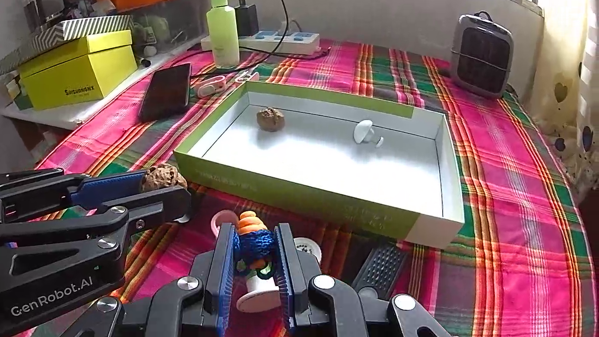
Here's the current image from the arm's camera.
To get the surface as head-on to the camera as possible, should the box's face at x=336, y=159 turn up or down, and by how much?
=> turn it 48 deg down
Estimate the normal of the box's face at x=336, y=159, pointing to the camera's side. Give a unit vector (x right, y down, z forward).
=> (0.00, -0.71, -0.70)
